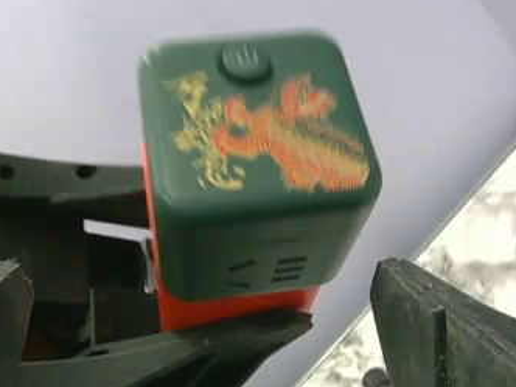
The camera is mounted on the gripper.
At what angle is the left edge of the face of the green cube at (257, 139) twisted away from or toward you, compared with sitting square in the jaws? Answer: toward me by 3°
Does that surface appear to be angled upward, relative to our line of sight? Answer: yes
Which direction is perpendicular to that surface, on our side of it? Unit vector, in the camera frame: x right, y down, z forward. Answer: [0.09, -0.44, -0.89]
